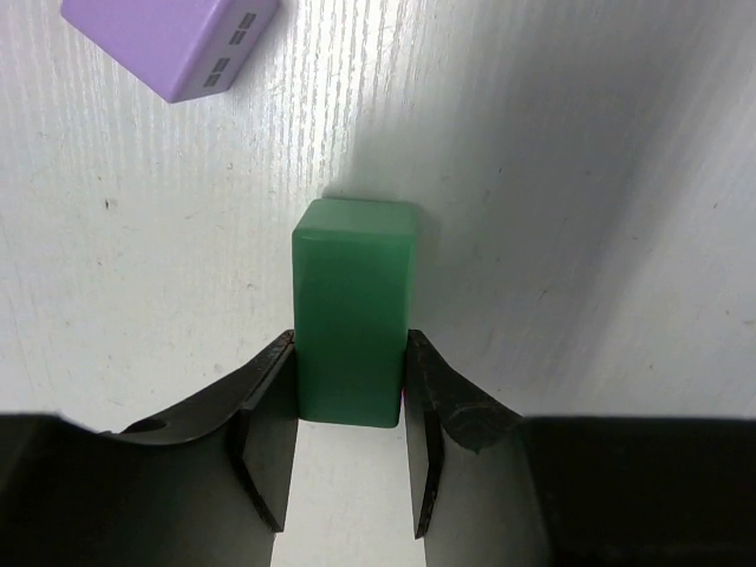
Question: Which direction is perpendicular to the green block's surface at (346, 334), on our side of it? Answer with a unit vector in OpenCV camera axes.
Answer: (-0.07, 0.40, -0.91)

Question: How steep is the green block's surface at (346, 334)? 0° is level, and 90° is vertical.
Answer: 5 degrees

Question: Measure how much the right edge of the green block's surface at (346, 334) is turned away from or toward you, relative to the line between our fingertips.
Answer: Toward by 4 degrees

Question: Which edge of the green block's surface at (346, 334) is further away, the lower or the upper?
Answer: Lower

